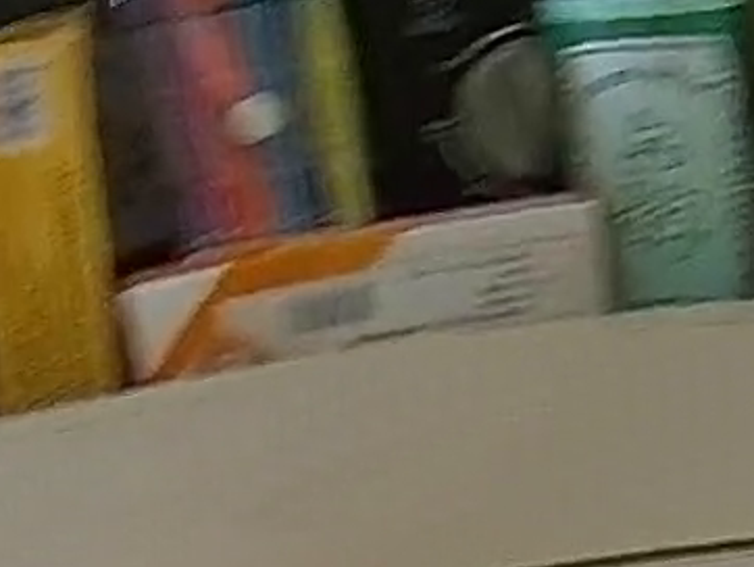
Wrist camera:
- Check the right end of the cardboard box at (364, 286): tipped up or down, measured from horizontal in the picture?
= up
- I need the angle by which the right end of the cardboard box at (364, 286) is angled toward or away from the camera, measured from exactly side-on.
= 7° away
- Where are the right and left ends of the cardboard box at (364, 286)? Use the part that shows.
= (607, 249) and (123, 336)
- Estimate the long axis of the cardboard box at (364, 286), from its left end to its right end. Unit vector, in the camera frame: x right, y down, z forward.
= [0.98, -0.18, 0.12]
